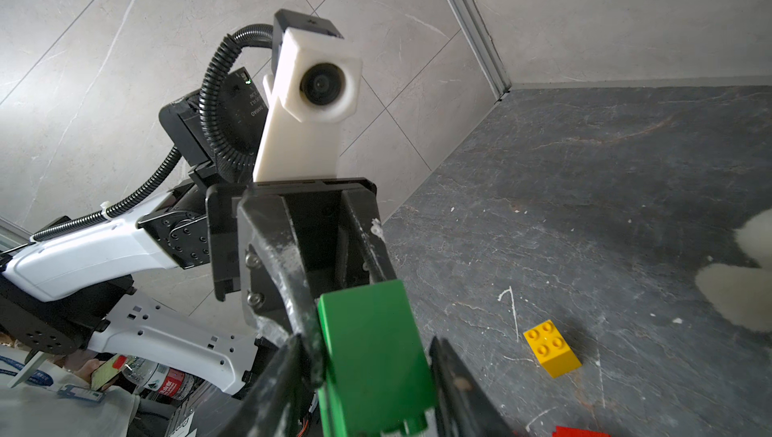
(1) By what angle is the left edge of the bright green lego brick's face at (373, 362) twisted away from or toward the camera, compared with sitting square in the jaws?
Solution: toward by 10°
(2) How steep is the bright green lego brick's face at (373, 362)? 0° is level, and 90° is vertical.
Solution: 54°
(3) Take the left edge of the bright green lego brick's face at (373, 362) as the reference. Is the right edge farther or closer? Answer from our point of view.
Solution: farther
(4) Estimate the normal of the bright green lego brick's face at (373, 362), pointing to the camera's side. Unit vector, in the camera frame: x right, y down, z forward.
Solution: x=0.21, y=-0.48, z=-0.85
